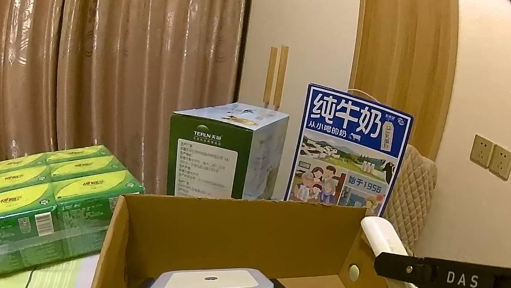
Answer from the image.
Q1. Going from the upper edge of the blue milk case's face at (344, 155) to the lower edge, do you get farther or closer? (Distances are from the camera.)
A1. Farther.

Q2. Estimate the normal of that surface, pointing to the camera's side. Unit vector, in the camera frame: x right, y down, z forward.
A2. [-0.31, 0.17, -0.94]

